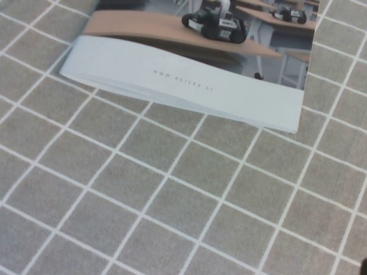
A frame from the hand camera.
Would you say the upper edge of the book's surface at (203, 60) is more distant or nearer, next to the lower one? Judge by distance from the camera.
more distant
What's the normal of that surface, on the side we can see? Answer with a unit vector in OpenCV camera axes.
[0.05, -0.52, -0.85]
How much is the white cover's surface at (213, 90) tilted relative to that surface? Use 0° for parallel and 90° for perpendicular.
1°
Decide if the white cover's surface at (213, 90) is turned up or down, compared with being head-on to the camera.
up
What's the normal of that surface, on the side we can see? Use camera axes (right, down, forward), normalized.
[0.06, -0.51, -0.86]
